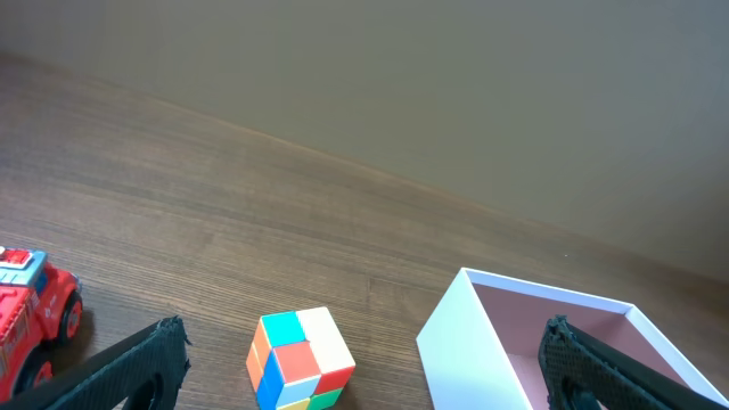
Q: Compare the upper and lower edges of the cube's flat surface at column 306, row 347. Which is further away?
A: upper
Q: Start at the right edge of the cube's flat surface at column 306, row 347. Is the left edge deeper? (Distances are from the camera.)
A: no
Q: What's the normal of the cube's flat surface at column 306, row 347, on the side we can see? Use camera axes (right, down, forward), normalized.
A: (0.36, -0.81, -0.47)
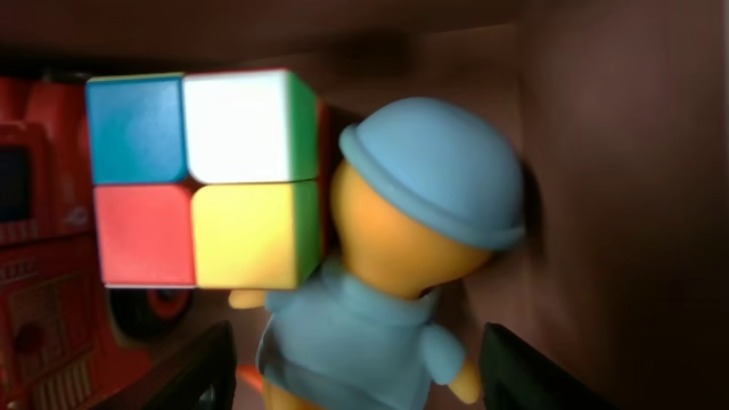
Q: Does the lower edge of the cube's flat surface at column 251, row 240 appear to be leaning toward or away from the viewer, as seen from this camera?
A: away
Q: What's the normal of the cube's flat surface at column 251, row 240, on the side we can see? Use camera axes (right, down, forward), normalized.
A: (-0.05, 0.10, -0.99)
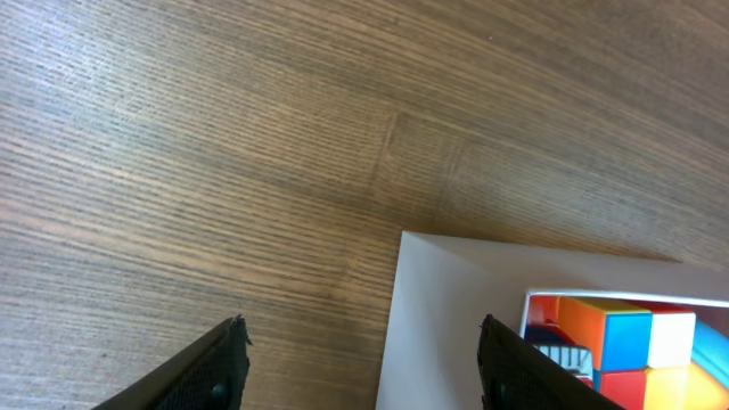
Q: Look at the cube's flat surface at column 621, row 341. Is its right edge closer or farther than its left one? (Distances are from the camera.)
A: farther
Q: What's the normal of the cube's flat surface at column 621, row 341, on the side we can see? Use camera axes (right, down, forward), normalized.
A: (0.22, 0.08, -0.97)
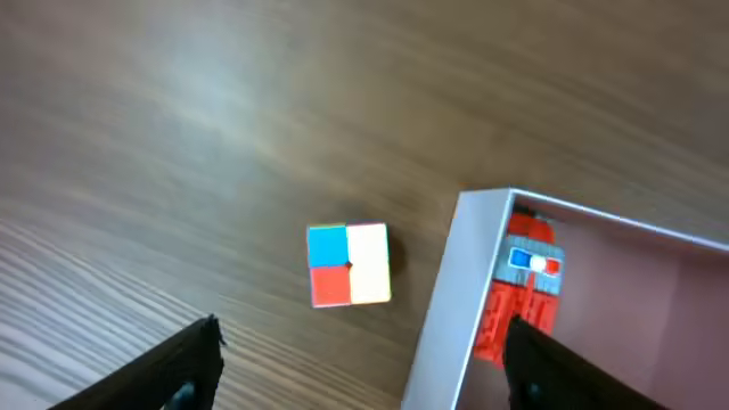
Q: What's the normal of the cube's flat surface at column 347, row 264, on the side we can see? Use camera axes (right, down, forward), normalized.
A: (0.01, -0.05, -1.00)
